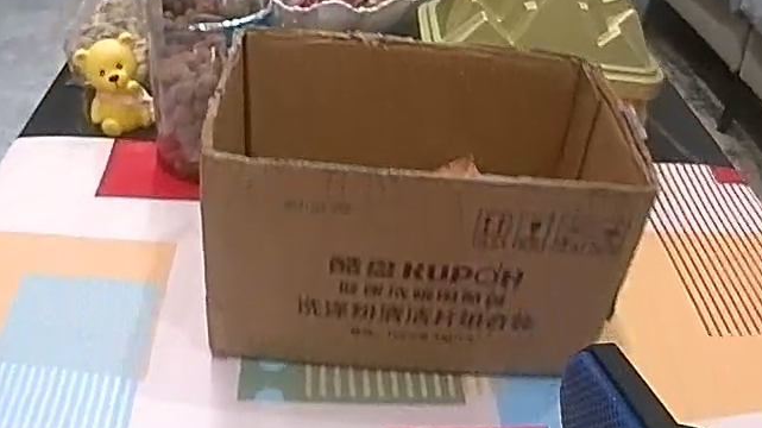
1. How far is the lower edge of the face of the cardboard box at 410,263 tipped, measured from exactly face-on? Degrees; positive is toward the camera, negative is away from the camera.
-43
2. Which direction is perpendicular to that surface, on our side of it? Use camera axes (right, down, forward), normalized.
x=-0.01, y=0.63, z=-0.77
